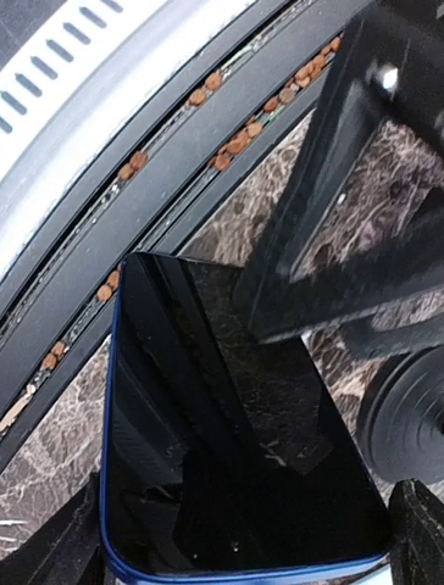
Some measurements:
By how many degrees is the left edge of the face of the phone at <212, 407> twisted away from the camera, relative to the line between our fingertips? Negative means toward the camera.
-8

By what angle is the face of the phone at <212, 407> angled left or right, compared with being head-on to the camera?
5° right

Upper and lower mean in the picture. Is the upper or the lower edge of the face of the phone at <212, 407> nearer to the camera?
the lower edge

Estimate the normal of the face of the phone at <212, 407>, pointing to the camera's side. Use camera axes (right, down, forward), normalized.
[0.09, -0.85, -0.51]

